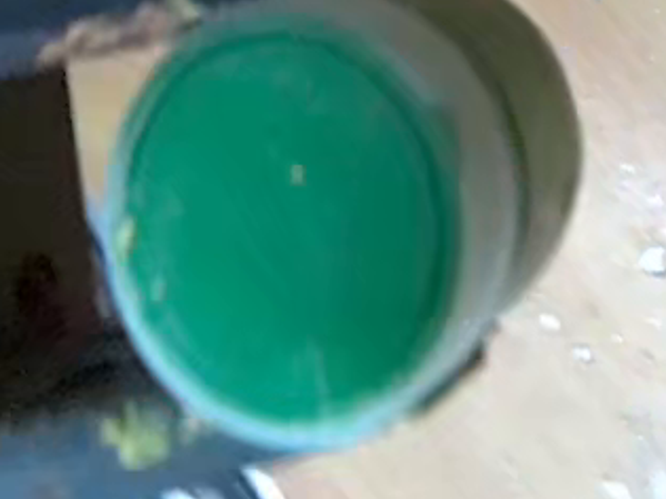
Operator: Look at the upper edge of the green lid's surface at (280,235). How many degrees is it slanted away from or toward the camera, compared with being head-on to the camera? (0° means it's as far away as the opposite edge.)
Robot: 12 deg toward the camera.
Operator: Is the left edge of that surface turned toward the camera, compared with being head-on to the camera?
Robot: No.
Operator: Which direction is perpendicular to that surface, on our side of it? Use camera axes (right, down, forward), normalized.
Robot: x=-0.28, y=0.20, z=-0.94
